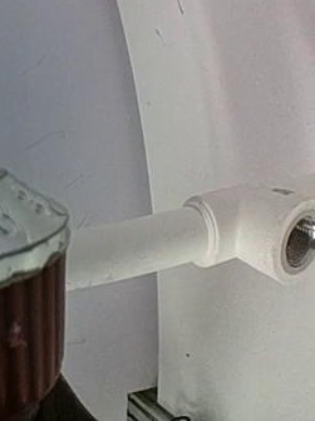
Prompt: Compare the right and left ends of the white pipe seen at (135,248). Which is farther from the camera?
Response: the right end

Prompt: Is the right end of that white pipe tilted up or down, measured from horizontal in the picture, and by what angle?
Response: 16 degrees up

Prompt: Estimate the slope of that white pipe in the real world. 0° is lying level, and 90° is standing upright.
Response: 85 degrees

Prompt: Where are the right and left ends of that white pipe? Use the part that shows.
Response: (206,226) and (63,267)

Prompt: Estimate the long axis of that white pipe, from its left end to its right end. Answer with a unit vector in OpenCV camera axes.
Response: [0.83, -0.21, 0.52]

